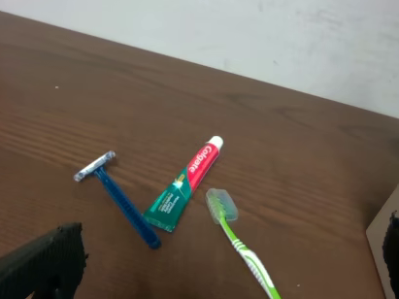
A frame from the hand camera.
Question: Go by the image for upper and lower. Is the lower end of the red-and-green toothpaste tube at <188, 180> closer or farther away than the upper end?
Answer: Closer

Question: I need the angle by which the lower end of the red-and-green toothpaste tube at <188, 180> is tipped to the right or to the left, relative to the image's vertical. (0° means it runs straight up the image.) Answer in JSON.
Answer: {"direction": "left", "degrees": 37}

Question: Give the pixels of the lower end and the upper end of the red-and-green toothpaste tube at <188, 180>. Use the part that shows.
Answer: <154, 226> and <220, 137>

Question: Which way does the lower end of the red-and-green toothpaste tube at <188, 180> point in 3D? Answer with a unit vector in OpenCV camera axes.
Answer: [-0.46, 0.59, -0.67]

